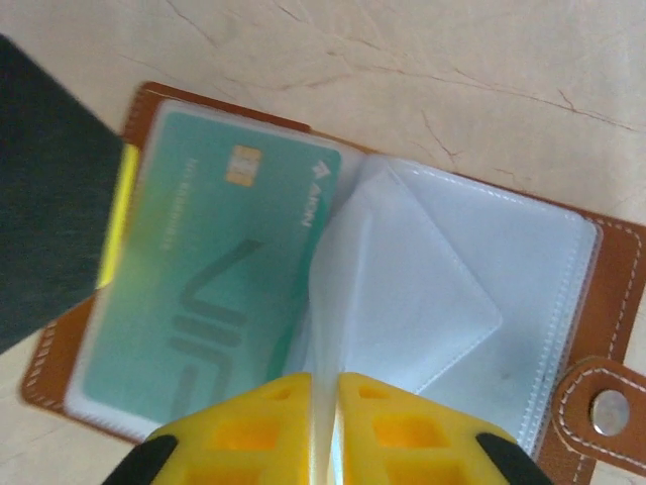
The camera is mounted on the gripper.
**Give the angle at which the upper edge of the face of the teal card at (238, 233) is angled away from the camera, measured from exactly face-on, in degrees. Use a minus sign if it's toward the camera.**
4

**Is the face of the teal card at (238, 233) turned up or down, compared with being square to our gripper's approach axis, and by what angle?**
29° up

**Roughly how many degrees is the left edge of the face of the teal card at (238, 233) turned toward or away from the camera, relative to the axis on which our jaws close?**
3° away

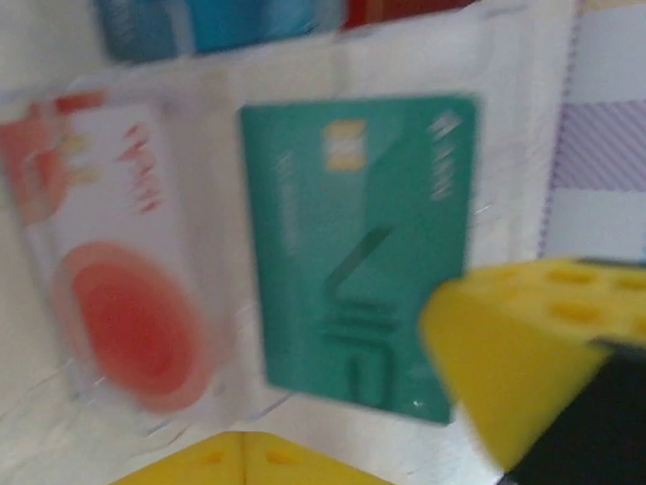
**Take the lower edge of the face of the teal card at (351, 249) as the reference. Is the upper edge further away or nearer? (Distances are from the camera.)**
Nearer

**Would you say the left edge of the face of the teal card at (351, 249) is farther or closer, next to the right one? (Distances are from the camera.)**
Farther

